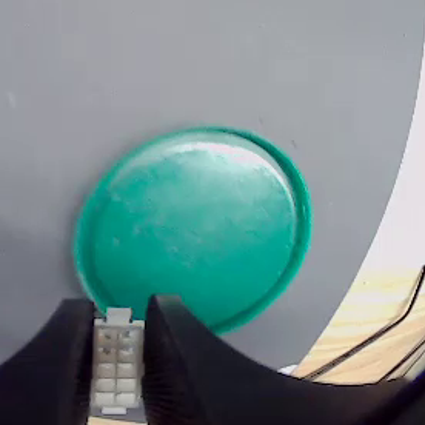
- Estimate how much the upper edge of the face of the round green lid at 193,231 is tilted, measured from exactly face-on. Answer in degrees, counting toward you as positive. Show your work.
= Normal (right, down, forward): [0.23, 0.24, -0.94]
Result: 17
